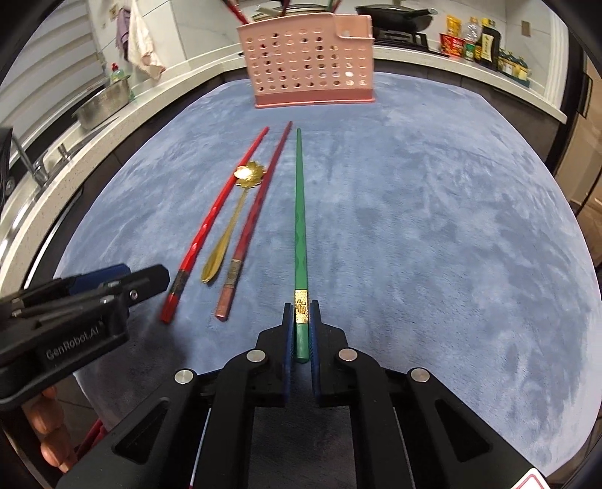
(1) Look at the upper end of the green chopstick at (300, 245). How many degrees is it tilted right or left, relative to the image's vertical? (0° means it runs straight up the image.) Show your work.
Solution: Ends: upper (298, 128); lower (302, 362)
Result: 1° left
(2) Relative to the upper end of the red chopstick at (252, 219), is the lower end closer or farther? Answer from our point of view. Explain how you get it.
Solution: Ends: lower (220, 320); upper (291, 121)
Axis, upper to lower (right, down, forward): x=-0.14, y=0.81, z=-0.58
Result: closer
